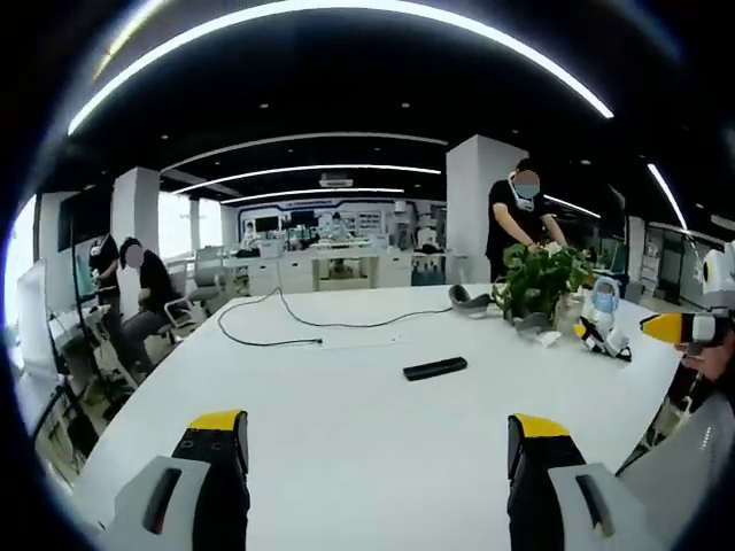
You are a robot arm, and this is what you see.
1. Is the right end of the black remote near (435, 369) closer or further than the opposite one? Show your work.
Ends: right (466, 361); left (404, 375)
Axis, left to right (right, down, forward): x=0.98, y=-0.08, z=0.18
Result: further
